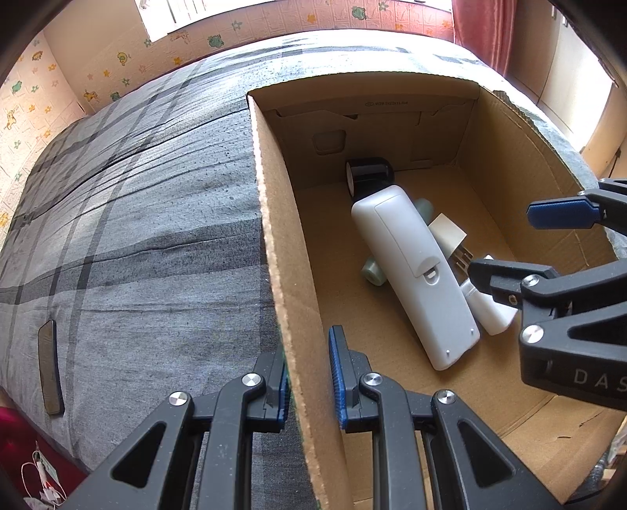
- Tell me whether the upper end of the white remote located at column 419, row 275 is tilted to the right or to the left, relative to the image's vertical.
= left
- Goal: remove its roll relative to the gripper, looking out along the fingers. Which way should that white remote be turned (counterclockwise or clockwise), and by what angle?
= turn it CW by 31°
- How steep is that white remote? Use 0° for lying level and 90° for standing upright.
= 19°
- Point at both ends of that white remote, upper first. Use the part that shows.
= column 370, row 193 and column 458, row 362
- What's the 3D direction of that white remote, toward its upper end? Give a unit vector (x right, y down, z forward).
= (-0.49, -0.86, 0.15)
